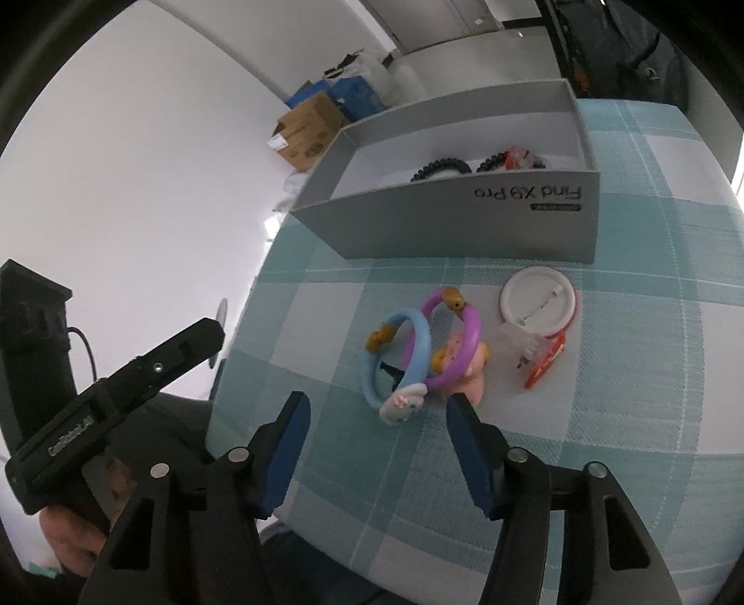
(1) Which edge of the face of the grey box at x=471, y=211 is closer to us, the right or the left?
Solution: Right
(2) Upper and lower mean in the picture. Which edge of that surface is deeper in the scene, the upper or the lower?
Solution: Lower
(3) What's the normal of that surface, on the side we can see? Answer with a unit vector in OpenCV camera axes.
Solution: [-0.32, 0.90, -0.30]
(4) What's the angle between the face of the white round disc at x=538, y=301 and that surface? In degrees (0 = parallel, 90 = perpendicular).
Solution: 89 degrees
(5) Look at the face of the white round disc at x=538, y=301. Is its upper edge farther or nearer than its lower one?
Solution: Farther
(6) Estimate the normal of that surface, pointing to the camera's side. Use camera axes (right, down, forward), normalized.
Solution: [-0.56, -0.42, -0.71]
